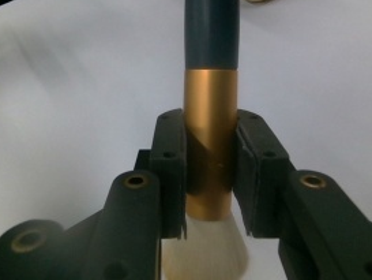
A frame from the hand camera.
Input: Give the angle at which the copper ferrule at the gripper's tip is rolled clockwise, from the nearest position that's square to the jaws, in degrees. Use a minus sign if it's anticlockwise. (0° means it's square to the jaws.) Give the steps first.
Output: Ends: upper (210, 69); lower (211, 220)
Axis, lower to upper (right, down, forward): x=-0.03, y=-0.94, z=-0.34
Fingers: x=-0.02, y=-0.38, z=0.92
Result: -2
